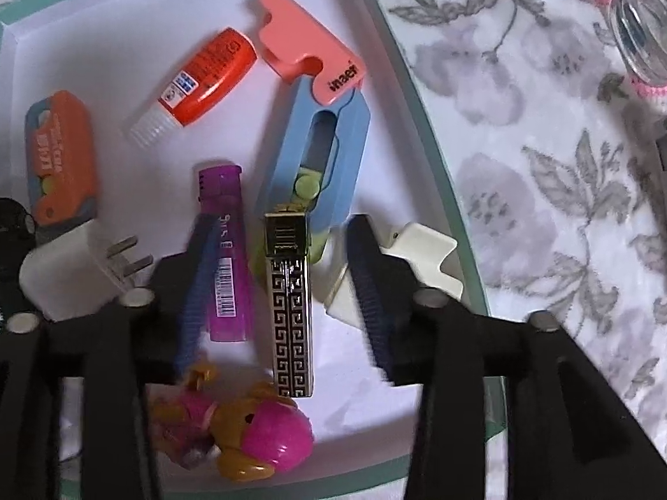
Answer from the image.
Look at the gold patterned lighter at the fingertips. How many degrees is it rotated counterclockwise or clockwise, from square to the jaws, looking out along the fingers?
5 degrees counterclockwise.
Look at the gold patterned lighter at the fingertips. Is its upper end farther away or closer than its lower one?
Closer.
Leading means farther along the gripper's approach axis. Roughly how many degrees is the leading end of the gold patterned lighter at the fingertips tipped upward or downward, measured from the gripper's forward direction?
68 degrees upward.
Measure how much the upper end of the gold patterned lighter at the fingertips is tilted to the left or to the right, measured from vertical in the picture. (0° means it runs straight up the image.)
5 degrees to the left.
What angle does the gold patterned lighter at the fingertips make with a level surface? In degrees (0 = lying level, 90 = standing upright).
13 degrees.
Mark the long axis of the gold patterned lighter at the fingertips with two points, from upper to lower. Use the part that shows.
280,204 and 297,397
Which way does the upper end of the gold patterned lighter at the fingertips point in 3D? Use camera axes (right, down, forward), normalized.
x=-0.08, y=-0.98, z=-0.21
